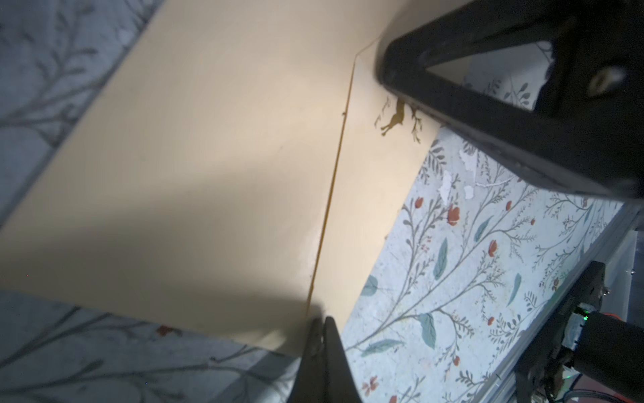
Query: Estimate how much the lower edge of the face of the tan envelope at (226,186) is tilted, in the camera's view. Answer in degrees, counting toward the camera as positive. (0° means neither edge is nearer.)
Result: -5
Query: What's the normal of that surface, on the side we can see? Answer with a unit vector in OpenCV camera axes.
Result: x=0.46, y=0.15, z=-0.88
